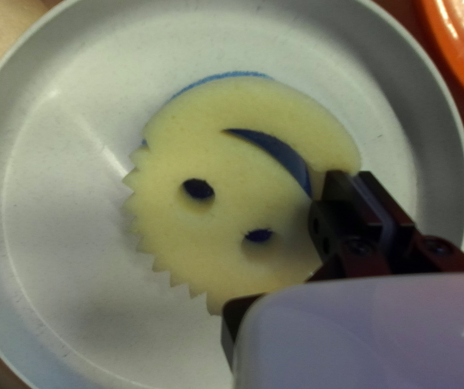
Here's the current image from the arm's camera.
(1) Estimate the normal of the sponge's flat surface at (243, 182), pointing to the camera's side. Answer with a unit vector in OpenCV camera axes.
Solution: x=-0.04, y=0.40, z=-0.91
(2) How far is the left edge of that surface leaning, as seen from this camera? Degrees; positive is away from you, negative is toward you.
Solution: 1
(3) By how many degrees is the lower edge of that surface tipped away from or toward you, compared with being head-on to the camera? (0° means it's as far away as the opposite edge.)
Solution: away by 22 degrees
